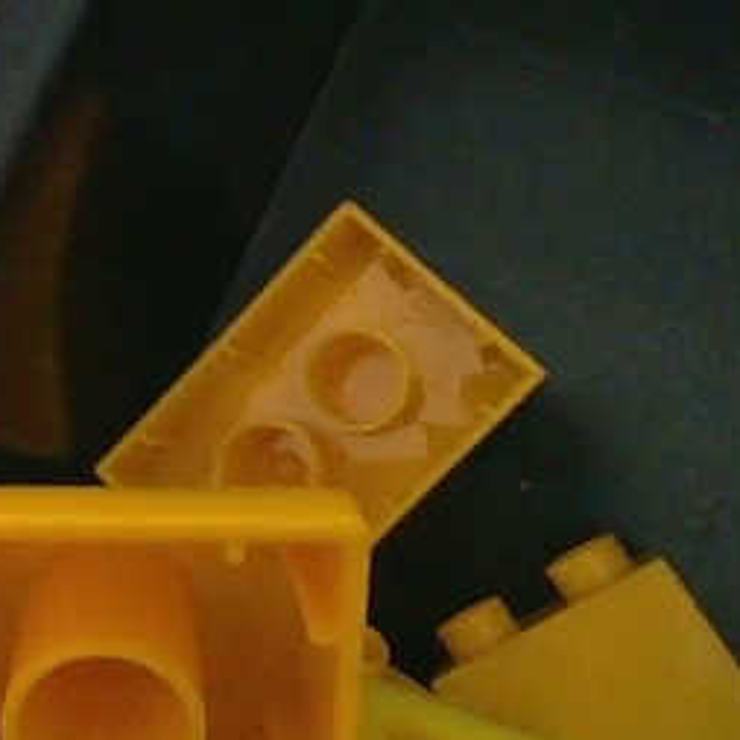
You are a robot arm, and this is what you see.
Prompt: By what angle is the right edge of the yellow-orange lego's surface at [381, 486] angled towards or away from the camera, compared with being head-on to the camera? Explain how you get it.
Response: Normal (right, down, forward): x=-0.16, y=-0.08, z=-0.98
Result: towards by 9°

